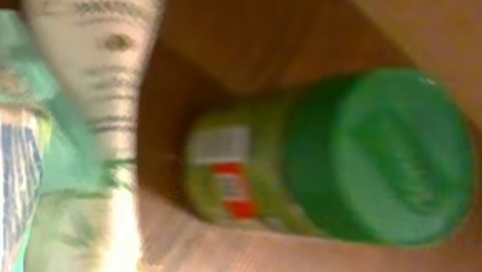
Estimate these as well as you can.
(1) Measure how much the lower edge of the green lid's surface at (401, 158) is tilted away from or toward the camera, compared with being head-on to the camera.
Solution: 8° toward the camera
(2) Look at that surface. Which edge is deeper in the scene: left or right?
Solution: the right edge
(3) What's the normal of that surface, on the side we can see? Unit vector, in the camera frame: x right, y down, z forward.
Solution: (0.64, -0.11, -0.76)
